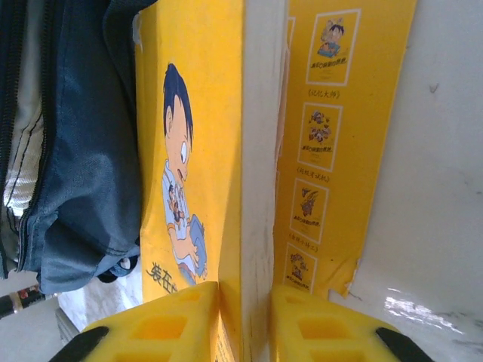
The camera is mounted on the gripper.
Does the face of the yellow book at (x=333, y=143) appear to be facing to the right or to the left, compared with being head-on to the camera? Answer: Left
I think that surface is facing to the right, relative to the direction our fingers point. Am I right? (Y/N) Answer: N
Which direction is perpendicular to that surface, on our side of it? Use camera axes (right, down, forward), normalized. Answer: x=-0.70, y=0.19, z=-0.69
